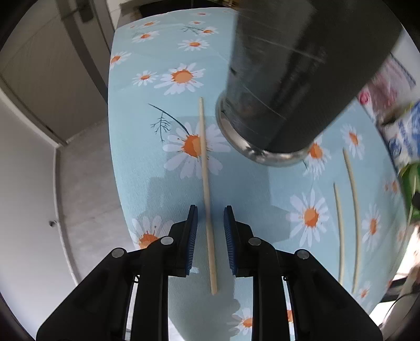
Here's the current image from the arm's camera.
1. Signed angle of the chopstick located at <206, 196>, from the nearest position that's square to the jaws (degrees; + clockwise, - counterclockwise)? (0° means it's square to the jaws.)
-5
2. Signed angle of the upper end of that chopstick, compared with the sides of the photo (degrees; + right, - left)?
-4
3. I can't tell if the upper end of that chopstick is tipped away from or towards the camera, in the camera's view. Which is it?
away
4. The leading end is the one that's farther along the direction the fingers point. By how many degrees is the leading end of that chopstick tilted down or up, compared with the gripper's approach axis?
up by 55°
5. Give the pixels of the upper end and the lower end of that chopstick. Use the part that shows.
<200, 97> and <214, 294>
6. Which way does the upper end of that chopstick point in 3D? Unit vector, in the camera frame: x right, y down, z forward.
[-0.07, -0.94, 0.33]
